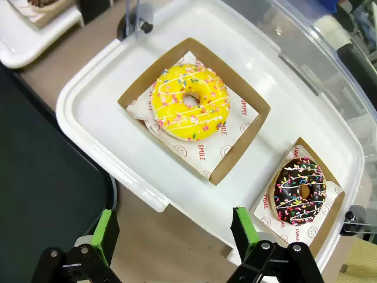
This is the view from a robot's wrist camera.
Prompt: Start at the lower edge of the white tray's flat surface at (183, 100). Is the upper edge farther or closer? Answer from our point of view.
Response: Farther.

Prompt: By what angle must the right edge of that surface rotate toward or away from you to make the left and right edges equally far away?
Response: Turn it toward me by 14 degrees.

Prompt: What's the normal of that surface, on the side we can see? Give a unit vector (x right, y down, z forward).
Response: x=0.24, y=-0.18, z=-0.95

